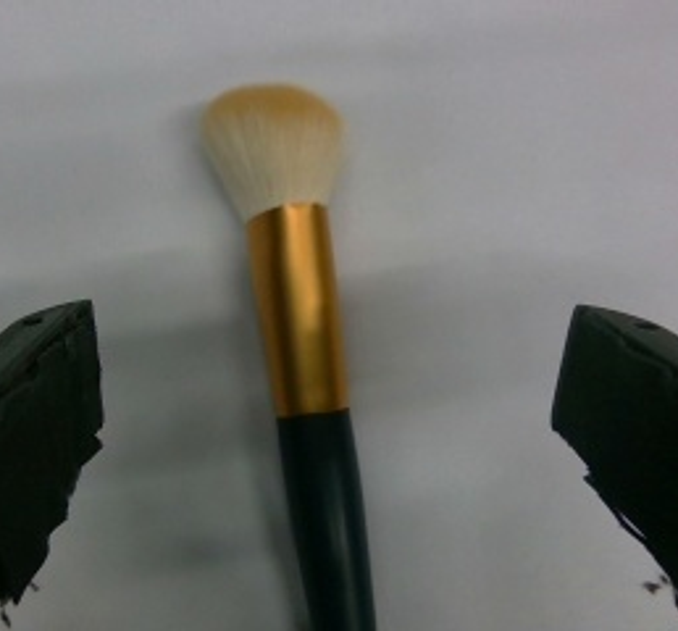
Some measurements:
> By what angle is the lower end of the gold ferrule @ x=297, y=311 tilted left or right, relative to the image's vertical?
10 deg right
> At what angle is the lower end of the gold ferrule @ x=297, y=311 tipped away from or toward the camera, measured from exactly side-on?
3 deg toward
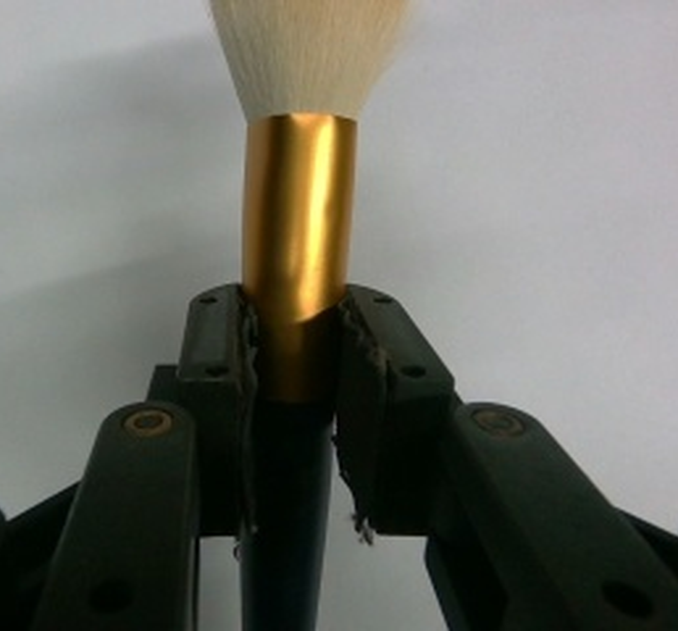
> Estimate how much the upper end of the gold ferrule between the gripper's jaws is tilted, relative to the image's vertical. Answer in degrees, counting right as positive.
1
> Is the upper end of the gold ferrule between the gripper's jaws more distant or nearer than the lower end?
Nearer
